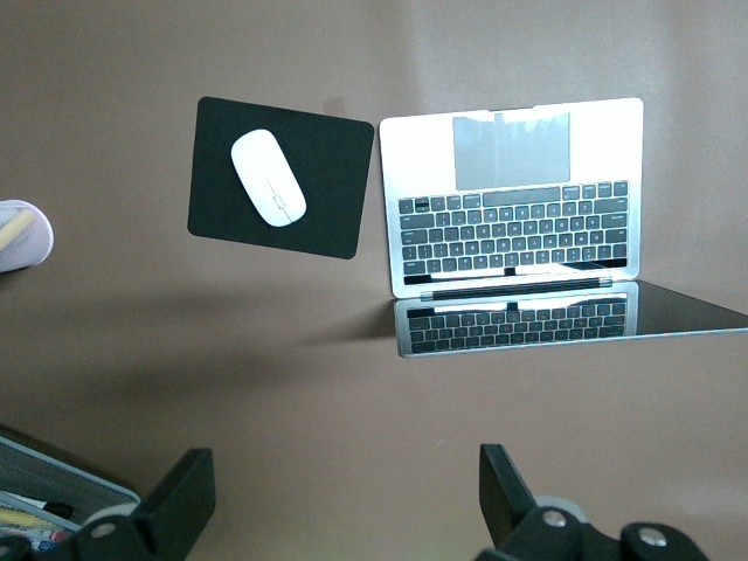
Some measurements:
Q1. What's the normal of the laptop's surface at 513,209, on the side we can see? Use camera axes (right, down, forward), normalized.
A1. x=0.00, y=0.17, z=-0.99

